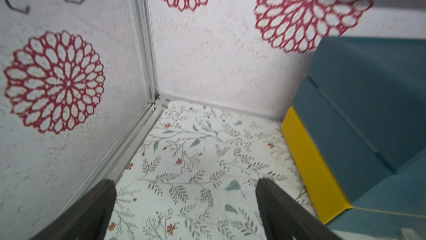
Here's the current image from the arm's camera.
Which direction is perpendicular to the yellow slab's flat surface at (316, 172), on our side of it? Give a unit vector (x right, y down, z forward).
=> x=-0.99, y=-0.10, z=-0.08
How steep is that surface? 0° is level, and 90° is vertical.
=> 87°
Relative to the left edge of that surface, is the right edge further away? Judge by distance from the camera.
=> Nope
